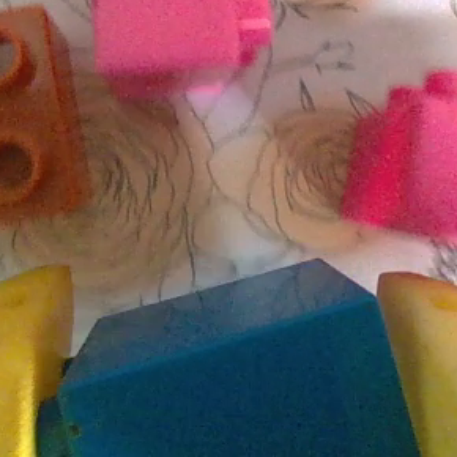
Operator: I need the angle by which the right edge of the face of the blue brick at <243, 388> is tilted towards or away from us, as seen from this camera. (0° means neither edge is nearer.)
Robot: 7 degrees away.
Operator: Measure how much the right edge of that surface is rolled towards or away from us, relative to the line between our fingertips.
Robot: 6 degrees away.
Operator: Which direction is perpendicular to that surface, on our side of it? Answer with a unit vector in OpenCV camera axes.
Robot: [0.09, 0.05, -0.99]
